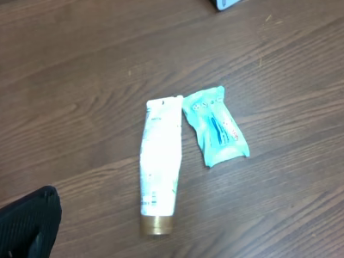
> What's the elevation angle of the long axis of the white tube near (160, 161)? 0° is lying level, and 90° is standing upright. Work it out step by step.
Ends: upper (165, 94); lower (155, 234)
Axis, lower to upper (right, down, forward): (0.05, -0.95, 0.30)
Up: (-0.11, -0.20, -0.97)
Result: 7°
